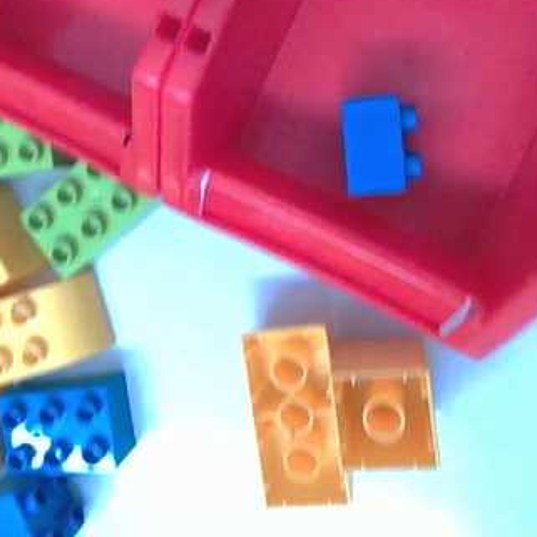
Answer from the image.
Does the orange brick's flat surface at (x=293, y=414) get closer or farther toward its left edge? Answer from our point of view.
farther

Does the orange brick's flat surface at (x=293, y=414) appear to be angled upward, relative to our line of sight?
no

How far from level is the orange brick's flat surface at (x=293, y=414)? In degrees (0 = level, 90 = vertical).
3 degrees

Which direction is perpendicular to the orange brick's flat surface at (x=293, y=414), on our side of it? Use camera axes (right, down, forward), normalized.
(-0.21, 0.15, -0.97)

